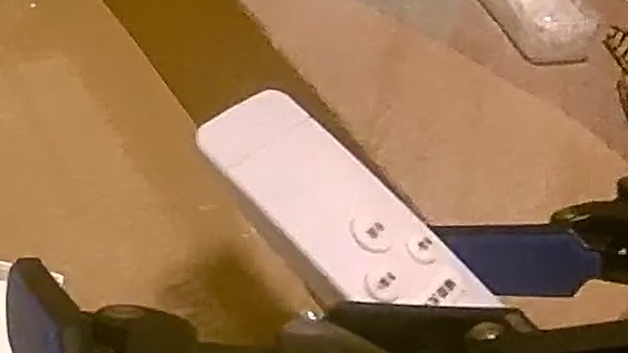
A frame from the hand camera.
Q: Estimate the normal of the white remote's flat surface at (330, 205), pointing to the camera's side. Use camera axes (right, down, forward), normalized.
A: [0.32, -0.59, -0.74]
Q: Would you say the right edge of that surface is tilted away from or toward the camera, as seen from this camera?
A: Away
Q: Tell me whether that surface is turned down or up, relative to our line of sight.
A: Up
